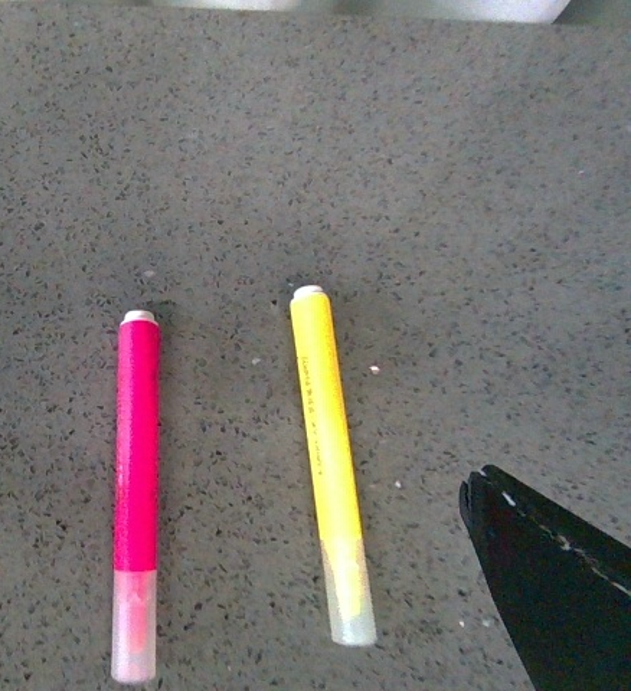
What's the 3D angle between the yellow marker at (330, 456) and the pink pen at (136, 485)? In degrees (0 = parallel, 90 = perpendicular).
4 degrees.
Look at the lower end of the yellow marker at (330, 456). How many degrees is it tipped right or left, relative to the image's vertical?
7 degrees right.
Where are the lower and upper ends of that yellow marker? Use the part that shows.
(354, 645) and (309, 286)
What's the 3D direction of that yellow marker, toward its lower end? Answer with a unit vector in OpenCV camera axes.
x=0.12, y=0.97, z=-0.22
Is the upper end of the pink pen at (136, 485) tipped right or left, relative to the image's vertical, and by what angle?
1 degree right.
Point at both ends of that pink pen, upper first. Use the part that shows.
(140, 311) and (133, 683)
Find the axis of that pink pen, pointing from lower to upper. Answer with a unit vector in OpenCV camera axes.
x=-0.06, y=-0.97, z=0.25
